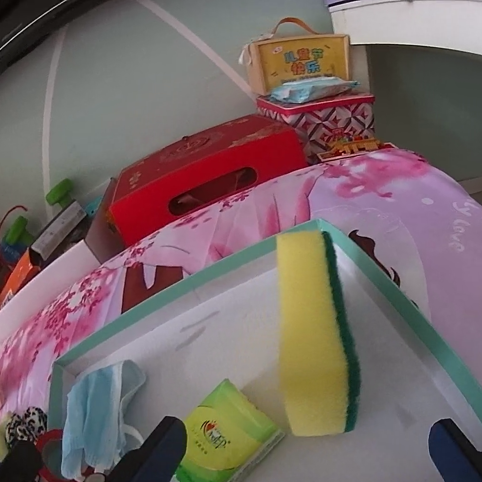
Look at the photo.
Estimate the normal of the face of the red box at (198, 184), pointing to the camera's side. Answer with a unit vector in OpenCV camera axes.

(0.16, 0.19, -0.97)

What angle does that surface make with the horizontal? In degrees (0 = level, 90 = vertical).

71°

